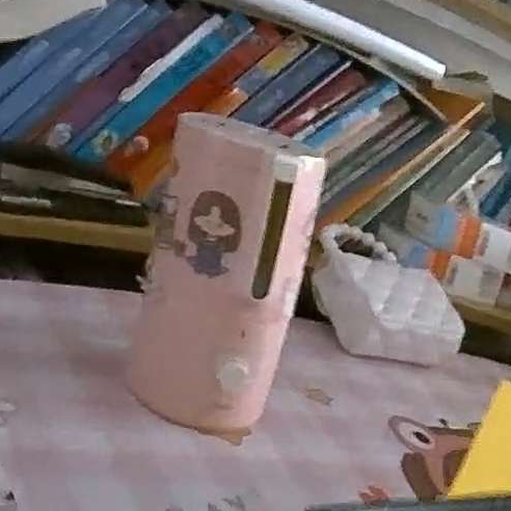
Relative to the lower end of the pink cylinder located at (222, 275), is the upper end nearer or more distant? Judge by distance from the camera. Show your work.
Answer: Ends: upper (250, 125); lower (185, 425)
Axis, lower to upper (right, down, forward): [0.25, -0.94, -0.25]
Result: Nearer.
